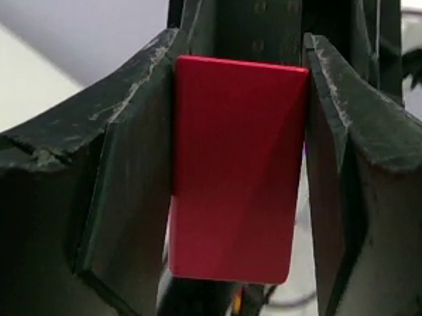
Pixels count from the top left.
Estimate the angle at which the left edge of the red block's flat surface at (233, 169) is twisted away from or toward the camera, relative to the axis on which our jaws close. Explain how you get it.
Normal (right, down, forward): (-0.07, 0.52, -0.85)
Line between the fingertips: (1.00, 0.02, -0.09)
Result: toward by 1°
